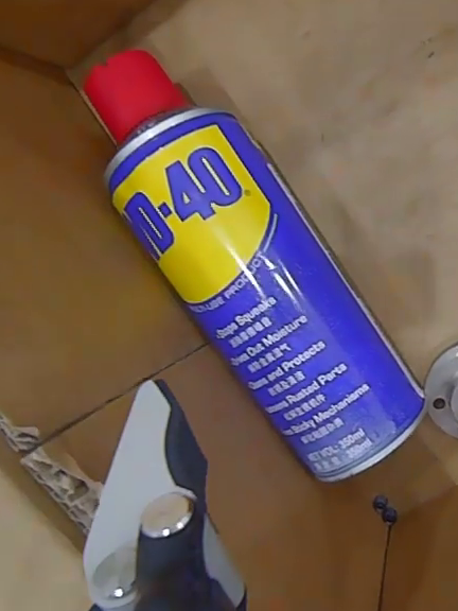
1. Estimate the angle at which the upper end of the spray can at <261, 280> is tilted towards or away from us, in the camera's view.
4° away from us
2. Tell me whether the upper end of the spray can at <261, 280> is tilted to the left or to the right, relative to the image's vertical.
to the left
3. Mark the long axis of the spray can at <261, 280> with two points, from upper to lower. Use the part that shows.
<110, 57> and <383, 458>
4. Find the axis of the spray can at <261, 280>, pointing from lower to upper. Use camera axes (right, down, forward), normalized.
x=-0.55, y=-0.84, z=0.06
